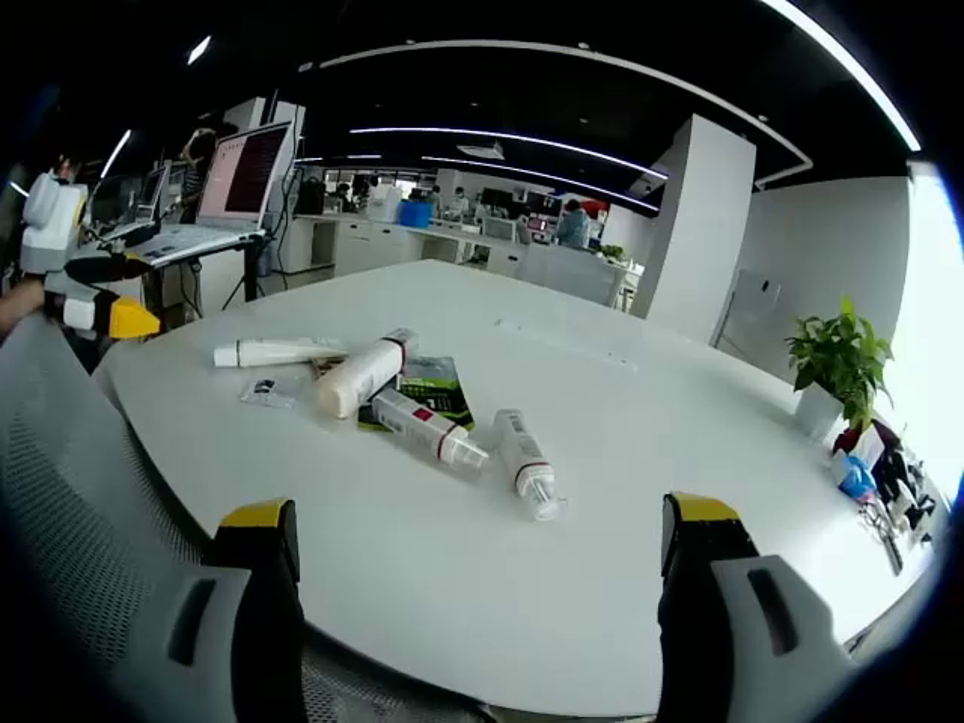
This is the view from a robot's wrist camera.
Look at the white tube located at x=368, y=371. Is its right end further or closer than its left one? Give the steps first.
Ends: right x=414, y=334; left x=323, y=409
Axis, left to right (right, down, forward): x=0.27, y=-0.42, z=0.86
Result: further

